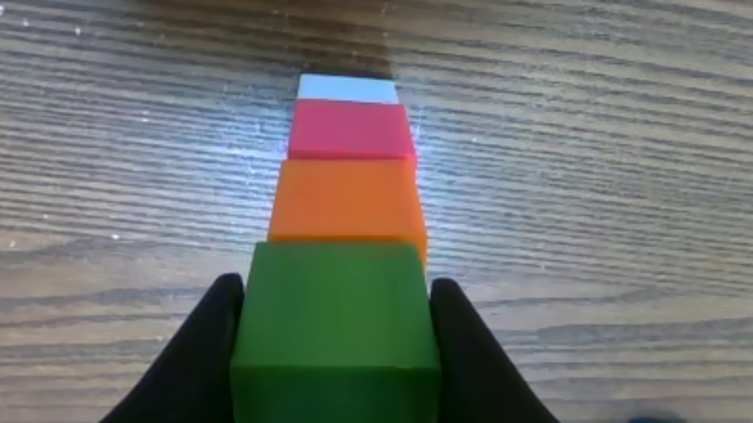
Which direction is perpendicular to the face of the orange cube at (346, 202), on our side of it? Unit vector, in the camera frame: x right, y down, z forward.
x=0.04, y=-0.80, z=-0.60
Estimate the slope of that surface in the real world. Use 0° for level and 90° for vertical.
84 degrees.
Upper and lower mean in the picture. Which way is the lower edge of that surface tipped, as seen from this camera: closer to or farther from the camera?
Closer.
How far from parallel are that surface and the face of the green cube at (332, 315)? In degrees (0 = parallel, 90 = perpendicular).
2 degrees.
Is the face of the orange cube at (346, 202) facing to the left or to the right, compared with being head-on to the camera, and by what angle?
1 degree right.
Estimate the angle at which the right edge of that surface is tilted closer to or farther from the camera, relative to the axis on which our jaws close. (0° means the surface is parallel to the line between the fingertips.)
1 degree closer.
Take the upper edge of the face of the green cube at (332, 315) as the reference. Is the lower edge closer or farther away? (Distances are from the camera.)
Closer.
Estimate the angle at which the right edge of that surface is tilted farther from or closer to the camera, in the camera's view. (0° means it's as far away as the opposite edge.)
0 degrees.
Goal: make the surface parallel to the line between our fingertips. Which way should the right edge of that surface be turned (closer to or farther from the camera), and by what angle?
Turn it 1 degree farther from the camera.
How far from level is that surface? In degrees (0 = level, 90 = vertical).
82 degrees.
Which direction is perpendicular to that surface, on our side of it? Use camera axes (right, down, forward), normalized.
x=0.04, y=-0.78, z=-0.62
